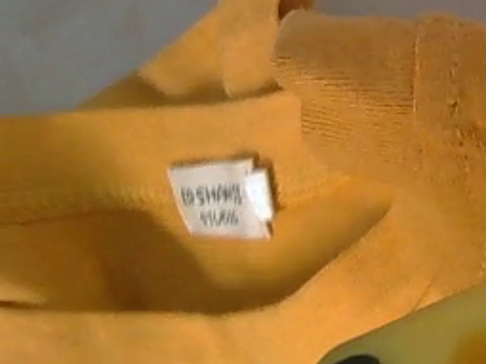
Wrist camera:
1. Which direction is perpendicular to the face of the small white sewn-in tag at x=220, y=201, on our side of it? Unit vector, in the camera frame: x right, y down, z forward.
x=-0.64, y=0.36, z=-0.68
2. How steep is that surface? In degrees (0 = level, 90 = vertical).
19 degrees
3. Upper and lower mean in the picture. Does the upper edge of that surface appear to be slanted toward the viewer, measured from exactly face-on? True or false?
true
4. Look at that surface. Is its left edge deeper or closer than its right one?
deeper
